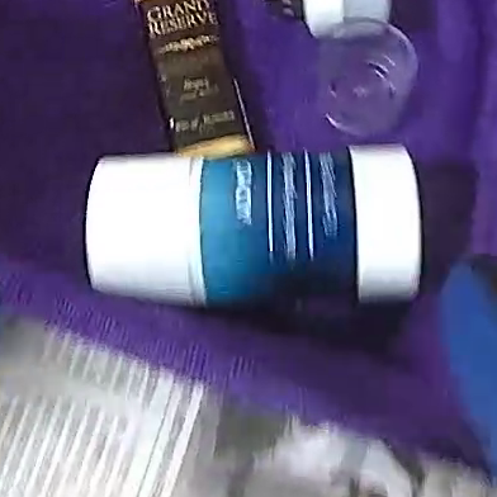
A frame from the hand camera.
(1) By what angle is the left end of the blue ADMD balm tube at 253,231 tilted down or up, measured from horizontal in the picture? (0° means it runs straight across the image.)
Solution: down by 2°
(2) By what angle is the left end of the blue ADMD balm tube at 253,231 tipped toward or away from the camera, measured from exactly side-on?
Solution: away by 3°
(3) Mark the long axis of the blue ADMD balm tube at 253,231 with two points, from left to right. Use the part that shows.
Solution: 85,235 and 420,221
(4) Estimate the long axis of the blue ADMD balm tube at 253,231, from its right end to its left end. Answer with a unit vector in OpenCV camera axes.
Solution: (-1.00, 0.04, 0.06)
